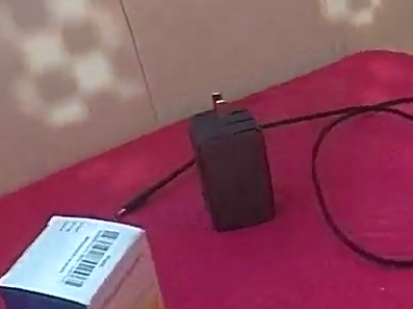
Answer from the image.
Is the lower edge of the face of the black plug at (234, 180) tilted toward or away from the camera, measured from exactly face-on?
Away from the camera
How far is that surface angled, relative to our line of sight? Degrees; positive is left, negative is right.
-12
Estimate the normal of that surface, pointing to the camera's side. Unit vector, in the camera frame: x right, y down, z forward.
x=0.15, y=0.42, z=-0.89
